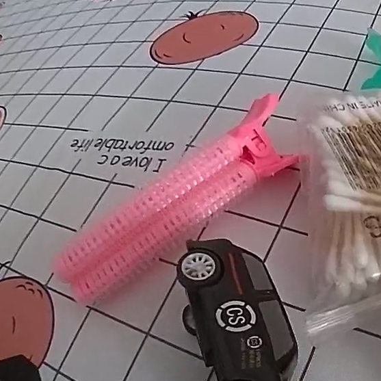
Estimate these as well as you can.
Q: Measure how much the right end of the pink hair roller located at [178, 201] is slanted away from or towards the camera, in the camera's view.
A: away by 4 deg
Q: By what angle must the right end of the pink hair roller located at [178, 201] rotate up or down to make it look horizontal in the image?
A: turn it down by 37 deg
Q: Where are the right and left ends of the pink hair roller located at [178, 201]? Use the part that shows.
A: [295, 119] and [66, 289]
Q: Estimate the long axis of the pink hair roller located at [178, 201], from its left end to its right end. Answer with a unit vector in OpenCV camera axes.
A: [0.80, -0.59, 0.10]
